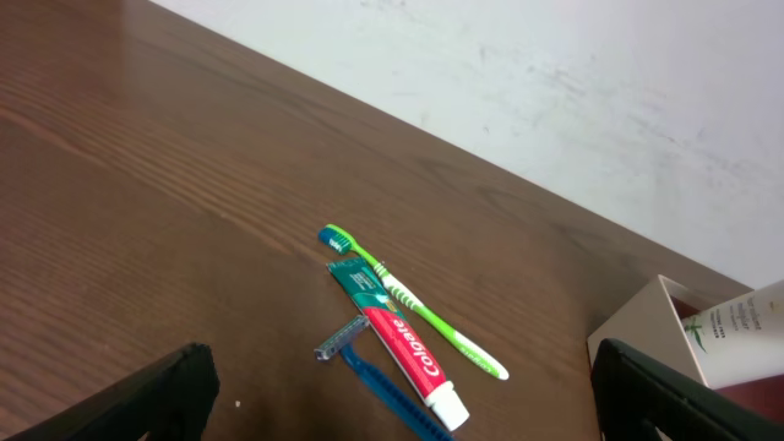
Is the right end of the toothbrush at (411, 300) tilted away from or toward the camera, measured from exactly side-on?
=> toward
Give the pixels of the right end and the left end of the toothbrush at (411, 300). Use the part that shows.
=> (504, 381) and (326, 224)
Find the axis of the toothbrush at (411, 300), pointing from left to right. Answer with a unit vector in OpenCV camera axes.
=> (0.73, 0.60, -0.32)
